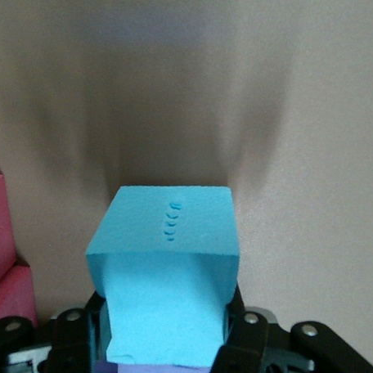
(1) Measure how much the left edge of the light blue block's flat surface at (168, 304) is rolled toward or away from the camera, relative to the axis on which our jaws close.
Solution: 2° away from the camera.
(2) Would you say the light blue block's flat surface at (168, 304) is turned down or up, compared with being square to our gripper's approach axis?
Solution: Down.
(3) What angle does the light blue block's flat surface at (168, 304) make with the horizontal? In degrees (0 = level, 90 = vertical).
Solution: 2°.
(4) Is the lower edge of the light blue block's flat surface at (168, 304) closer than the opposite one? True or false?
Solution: False.
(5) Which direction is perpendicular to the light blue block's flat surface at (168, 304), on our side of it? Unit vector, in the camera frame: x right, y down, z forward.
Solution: x=-0.04, y=0.41, z=-0.91
